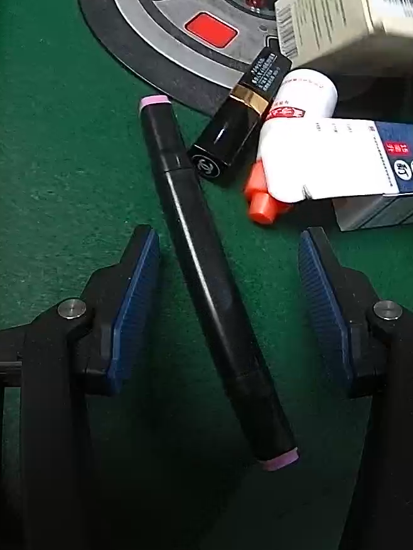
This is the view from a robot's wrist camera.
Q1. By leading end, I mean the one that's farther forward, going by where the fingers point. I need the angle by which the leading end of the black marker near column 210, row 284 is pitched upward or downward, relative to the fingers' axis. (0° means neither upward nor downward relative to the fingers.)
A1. 46° up

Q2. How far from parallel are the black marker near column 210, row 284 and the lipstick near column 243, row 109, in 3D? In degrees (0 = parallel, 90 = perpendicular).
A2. 46°

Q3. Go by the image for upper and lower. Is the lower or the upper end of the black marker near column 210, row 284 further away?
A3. upper

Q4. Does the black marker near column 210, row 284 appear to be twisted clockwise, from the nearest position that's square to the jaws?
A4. no

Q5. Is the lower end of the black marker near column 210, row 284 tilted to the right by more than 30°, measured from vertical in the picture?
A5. no

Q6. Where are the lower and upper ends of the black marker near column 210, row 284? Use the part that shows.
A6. column 281, row 464 and column 149, row 97

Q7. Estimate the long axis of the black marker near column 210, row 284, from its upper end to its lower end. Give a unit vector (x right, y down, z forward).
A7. [0.32, 0.93, -0.17]

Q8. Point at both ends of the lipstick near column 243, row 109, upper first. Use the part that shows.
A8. column 284, row 41 and column 203, row 178

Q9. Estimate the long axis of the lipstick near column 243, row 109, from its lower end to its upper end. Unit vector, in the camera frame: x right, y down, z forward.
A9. [0.45, -0.86, 0.22]

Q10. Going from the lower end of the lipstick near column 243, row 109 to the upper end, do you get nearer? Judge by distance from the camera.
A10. no

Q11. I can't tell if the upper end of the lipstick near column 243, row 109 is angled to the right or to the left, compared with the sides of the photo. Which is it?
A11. right

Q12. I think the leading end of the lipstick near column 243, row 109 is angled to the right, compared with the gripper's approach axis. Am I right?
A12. yes

